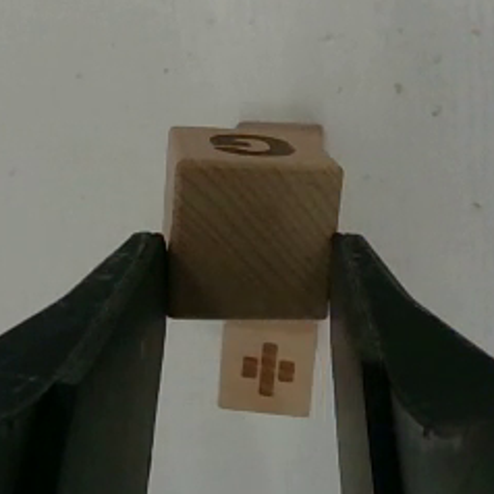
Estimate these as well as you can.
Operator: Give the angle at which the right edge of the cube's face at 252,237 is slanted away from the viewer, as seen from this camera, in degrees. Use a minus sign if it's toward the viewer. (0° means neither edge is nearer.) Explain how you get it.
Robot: Normal (right, down, forward): [0.06, 0.37, -0.93]
Result: 4
